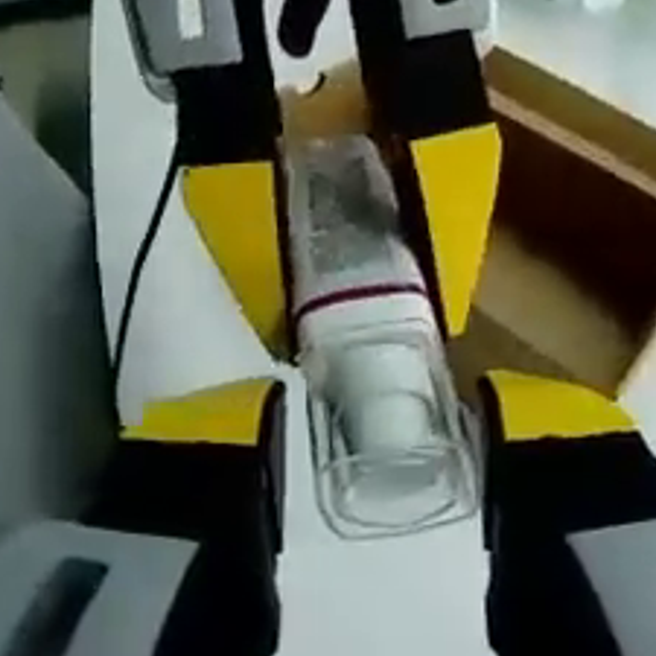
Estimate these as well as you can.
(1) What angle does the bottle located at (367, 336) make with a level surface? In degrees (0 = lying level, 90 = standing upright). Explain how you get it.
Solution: Ends: upper (324, 138); lower (414, 531)
Axis, lower to upper (right, down, forward): (-0.11, -0.73, 0.67)
Up: (0.02, -0.57, -0.82)
Result: 8°.
